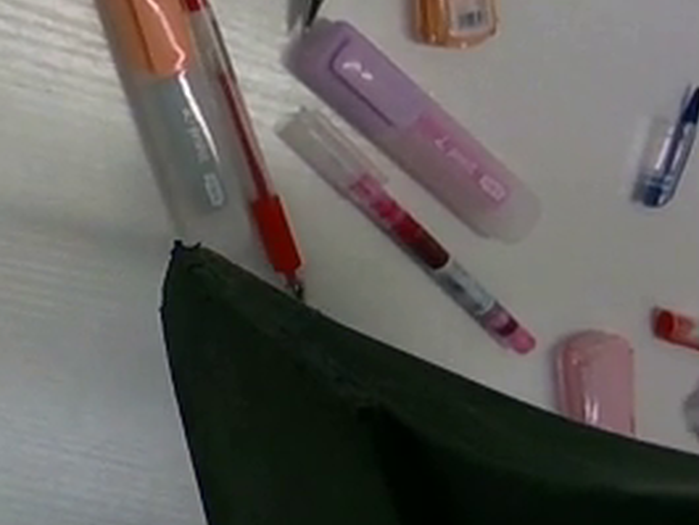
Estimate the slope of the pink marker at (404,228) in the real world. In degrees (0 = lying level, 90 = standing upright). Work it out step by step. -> Ends: lower (526,352); upper (294,115)
Axis, upper to lower (right, down, forward): [0.58, 0.62, 0.53]
Up: [0.54, 0.27, -0.80]
Result: 3 deg
